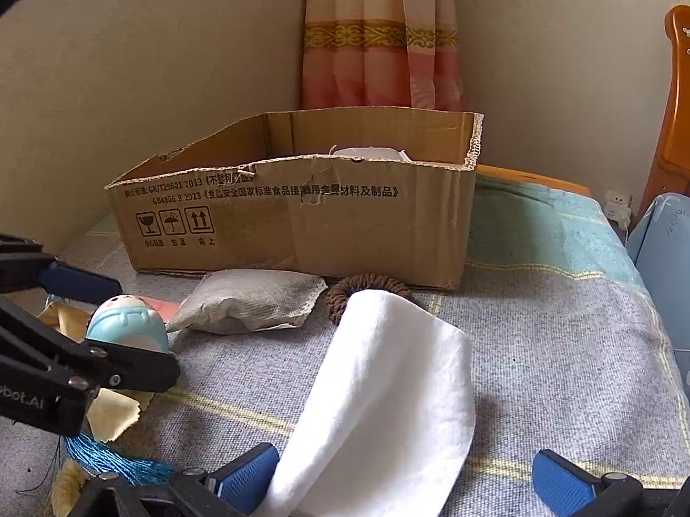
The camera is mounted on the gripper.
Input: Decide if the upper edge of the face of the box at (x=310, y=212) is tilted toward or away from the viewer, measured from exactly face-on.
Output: toward
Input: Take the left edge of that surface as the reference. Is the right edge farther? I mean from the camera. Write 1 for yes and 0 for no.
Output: 0
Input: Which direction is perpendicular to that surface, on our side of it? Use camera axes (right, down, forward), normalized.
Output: [-0.28, 0.50, -0.82]
